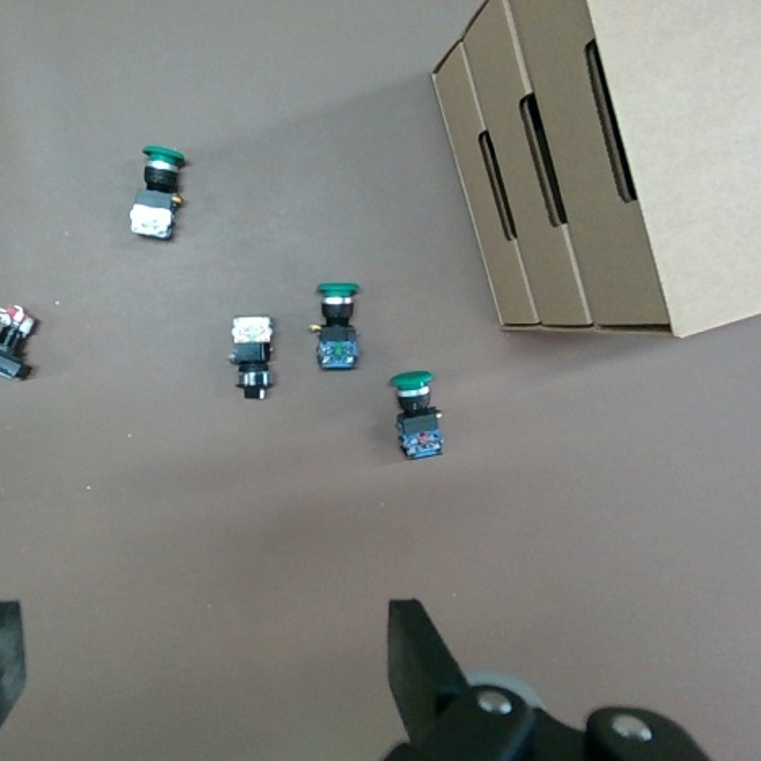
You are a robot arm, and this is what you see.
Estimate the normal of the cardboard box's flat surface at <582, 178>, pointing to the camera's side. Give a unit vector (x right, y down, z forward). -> (-0.94, 0.29, -0.15)
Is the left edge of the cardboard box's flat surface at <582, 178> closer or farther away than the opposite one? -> Farther away
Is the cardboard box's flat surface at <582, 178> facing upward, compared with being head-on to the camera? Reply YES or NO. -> NO
